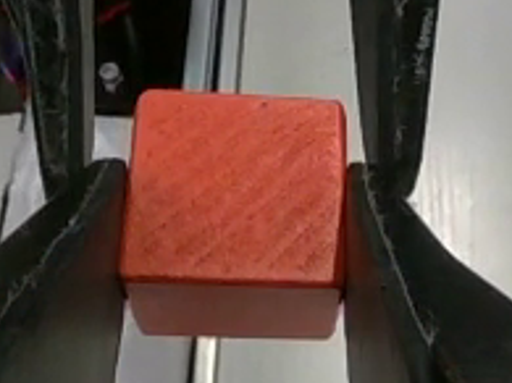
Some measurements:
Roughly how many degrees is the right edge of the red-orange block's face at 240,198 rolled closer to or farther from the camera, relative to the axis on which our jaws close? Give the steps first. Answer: Normal (right, down, forward): (0.02, -0.39, -0.92)
Line between the fingertips: (1.00, 0.01, -0.03)
Result: 2° farther
